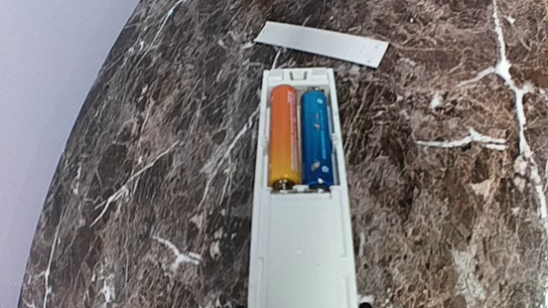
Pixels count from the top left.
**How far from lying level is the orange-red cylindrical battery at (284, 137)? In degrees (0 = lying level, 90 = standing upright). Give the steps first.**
Ends: lower (283, 189); upper (285, 85)
Axis, upper to lower (right, down, forward): [-0.03, 0.80, -0.60]
Up: [-0.45, -0.37, -0.81]
Result: 12 degrees

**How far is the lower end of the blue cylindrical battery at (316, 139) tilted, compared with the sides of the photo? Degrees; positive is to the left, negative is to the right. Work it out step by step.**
Ends: lower (317, 188); upper (314, 89)
Result: -2

